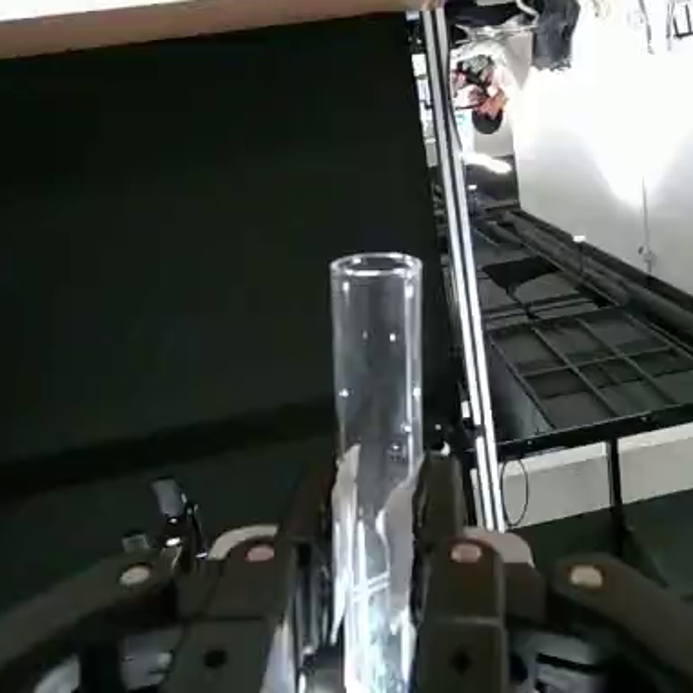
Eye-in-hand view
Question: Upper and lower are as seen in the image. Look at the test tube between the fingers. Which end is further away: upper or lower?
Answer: Lower.

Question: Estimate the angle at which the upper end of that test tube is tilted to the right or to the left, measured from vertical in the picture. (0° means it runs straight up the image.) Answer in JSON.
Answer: {"direction": "right", "degrees": 1}

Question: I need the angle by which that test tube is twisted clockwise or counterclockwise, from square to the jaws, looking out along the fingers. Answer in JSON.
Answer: {"direction": "CW", "degrees": 2}

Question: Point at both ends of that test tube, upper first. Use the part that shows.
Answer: [379, 254] and [372, 692]

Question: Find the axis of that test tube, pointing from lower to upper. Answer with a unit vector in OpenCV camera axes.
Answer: x=0.01, y=-0.98, z=-0.22

